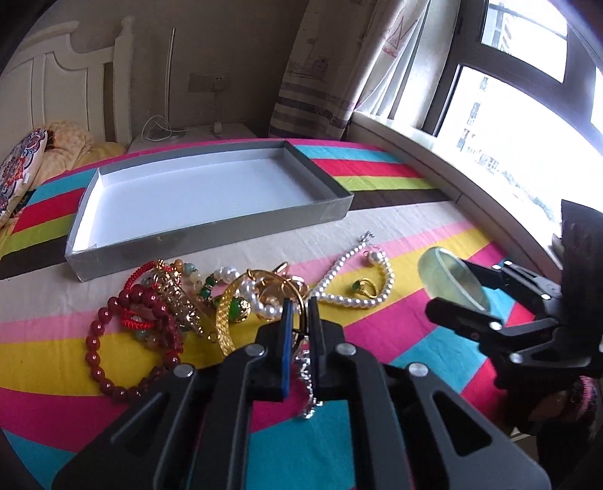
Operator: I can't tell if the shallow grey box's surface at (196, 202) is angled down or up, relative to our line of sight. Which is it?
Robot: Up
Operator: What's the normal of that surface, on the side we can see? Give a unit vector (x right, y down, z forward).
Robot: (0.22, -0.69, -0.69)
